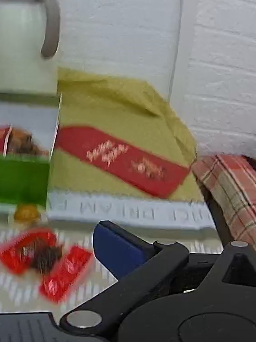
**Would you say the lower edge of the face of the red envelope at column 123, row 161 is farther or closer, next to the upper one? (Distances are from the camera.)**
closer

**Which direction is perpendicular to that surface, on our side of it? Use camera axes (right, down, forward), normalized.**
[0.16, -0.84, -0.52]

